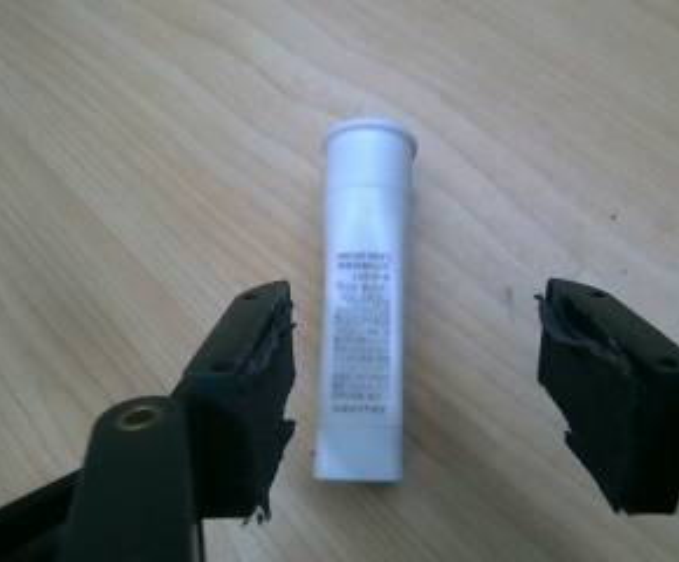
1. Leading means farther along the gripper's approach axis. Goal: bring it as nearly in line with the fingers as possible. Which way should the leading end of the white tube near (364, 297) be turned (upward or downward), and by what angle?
Turn it 57 degrees downward
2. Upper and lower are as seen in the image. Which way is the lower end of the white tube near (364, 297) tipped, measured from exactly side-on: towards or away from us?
Towards us
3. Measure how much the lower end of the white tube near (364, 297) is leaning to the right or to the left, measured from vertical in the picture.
1 degree to the left
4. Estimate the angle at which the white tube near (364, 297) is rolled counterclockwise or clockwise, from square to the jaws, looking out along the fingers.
1 degree clockwise
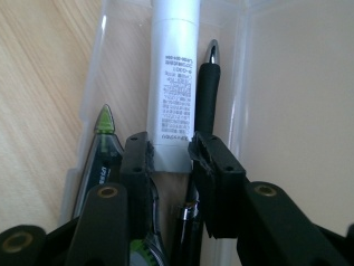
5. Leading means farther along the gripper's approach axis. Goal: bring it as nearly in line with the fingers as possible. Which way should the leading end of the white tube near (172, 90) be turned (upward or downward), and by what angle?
Turn it 74 degrees downward
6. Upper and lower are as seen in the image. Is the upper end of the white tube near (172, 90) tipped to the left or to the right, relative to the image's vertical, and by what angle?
3 degrees to the right
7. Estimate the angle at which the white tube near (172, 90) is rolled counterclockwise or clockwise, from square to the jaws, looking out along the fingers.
2 degrees clockwise
